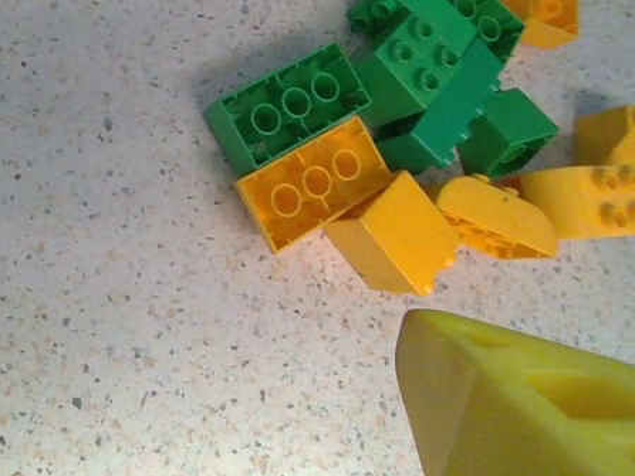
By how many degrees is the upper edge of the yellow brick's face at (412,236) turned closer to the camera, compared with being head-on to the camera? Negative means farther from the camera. -4
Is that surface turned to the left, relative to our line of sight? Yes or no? no
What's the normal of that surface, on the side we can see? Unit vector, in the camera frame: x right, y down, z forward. x=0.49, y=-0.04, z=-0.87
